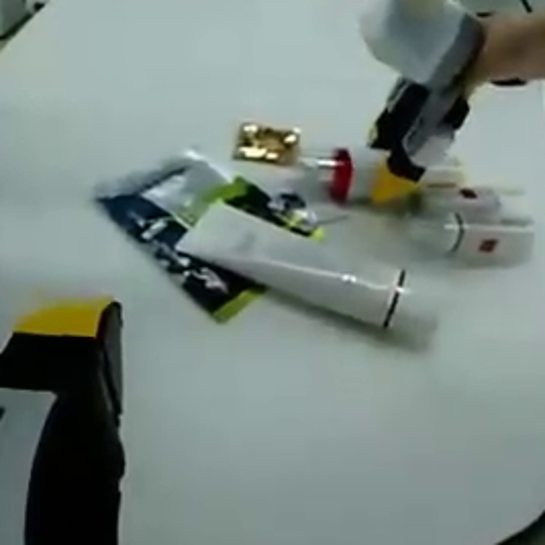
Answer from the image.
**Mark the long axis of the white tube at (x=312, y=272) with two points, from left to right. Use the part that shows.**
(x=189, y=220) and (x=438, y=315)

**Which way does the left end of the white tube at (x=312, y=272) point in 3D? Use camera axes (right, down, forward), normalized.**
x=-0.88, y=-0.37, z=0.31

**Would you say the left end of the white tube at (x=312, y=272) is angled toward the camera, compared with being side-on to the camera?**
no

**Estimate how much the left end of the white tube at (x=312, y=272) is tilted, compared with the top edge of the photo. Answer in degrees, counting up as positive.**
21

